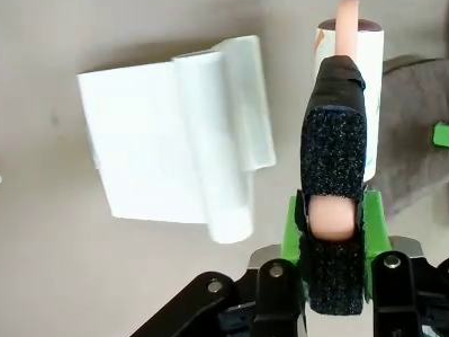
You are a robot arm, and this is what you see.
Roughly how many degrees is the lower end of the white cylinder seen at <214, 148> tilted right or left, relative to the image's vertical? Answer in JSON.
{"direction": "right", "degrees": 13}
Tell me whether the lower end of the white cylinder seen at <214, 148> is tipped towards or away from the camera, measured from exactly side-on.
away
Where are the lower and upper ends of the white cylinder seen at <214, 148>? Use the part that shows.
<239, 241> and <194, 53>
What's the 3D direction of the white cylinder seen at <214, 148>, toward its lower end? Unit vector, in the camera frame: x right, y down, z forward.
[0.22, 0.91, 0.36]
